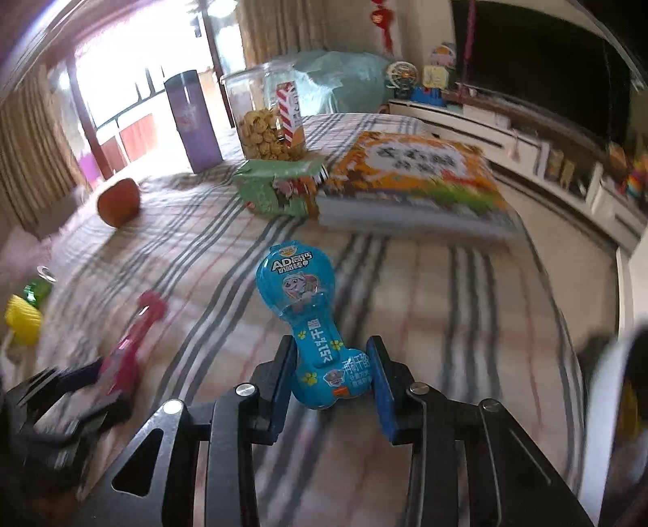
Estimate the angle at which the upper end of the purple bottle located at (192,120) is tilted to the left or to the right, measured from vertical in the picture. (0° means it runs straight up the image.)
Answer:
left by 18°
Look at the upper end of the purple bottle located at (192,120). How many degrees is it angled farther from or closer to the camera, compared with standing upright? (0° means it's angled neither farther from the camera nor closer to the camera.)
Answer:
farther by 3°
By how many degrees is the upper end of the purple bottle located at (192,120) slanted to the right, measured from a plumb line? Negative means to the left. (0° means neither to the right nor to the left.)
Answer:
1
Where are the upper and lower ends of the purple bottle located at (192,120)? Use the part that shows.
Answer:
(178,73) and (209,168)
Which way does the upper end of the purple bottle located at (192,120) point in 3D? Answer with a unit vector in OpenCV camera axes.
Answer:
(-0.17, -0.73, -0.66)
